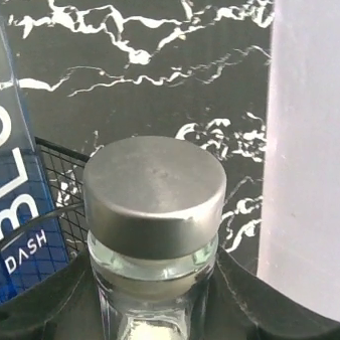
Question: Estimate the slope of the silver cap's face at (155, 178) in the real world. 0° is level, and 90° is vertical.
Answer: 74 deg

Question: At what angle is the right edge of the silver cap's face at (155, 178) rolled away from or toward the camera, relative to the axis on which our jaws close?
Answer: Away by 4 deg

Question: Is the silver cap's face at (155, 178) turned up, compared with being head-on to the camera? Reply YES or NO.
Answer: YES

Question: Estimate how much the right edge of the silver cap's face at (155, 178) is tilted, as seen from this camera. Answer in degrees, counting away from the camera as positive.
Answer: 6

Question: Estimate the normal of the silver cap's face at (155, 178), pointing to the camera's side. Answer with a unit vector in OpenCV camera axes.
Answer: (0.09, -0.79, -0.61)

